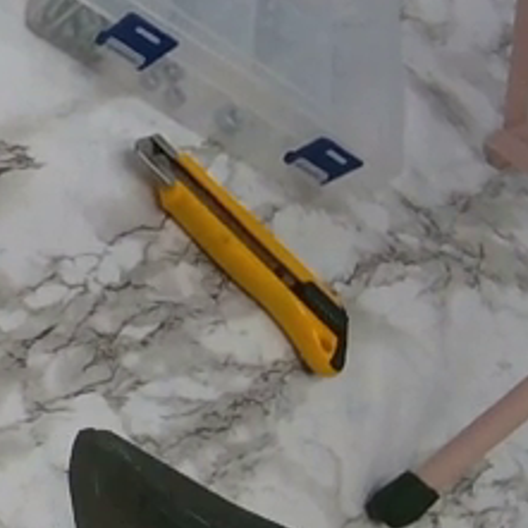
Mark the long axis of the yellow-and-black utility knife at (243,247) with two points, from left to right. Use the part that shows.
(138,142) and (355,359)
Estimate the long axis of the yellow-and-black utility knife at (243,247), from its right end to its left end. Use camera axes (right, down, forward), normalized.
(-0.63, -0.68, -0.37)
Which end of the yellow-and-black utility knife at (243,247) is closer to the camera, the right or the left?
left
